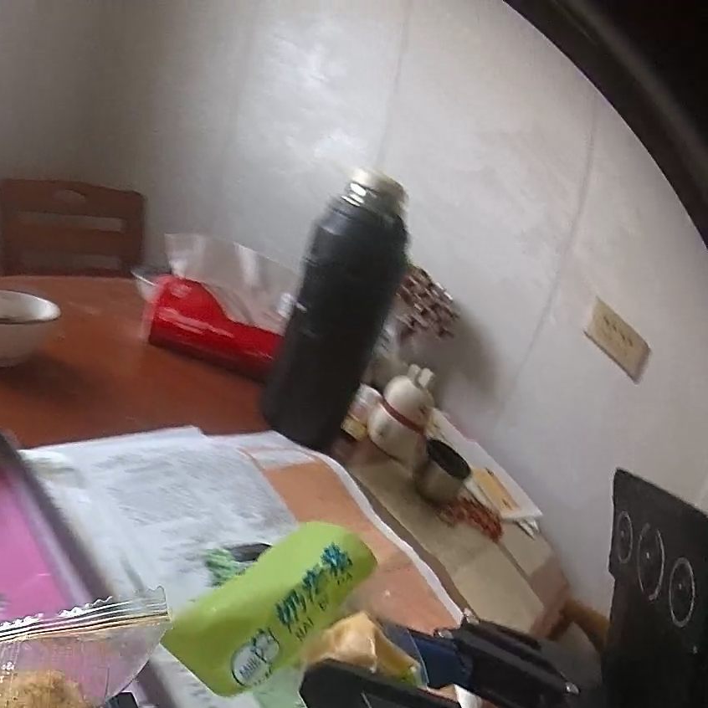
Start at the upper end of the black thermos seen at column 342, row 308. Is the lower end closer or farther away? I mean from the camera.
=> Farther away.
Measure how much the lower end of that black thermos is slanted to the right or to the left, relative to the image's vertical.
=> 17° left.
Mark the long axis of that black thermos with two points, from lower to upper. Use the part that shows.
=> column 293, row 441 and column 378, row 173
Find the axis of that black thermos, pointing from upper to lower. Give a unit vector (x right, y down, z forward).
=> [-0.39, 0.90, 0.20]
